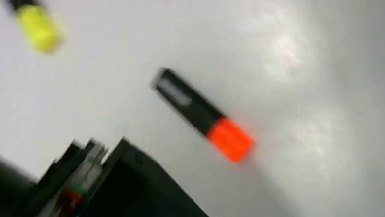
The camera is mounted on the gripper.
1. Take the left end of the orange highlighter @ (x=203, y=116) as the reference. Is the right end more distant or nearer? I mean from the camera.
Nearer
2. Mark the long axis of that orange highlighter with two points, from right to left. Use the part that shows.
(x=246, y=153) and (x=157, y=76)
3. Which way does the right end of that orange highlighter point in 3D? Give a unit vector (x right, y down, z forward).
x=0.70, y=0.58, z=-0.42
